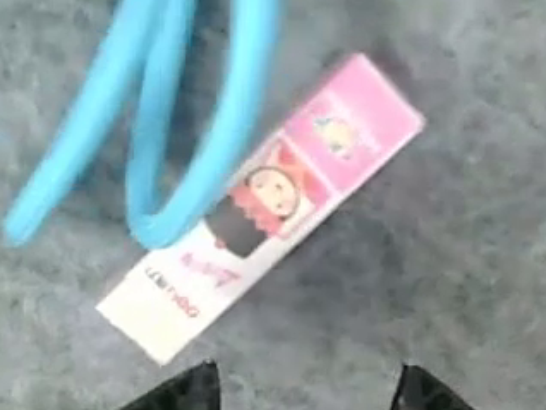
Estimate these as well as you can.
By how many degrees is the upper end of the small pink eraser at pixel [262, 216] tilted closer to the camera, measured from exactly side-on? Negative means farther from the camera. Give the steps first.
Ends: upper [392, 84]; lower [133, 345]
Axis, lower to upper (right, down, forward): x=0.70, y=-0.70, z=-0.14
Result: 9
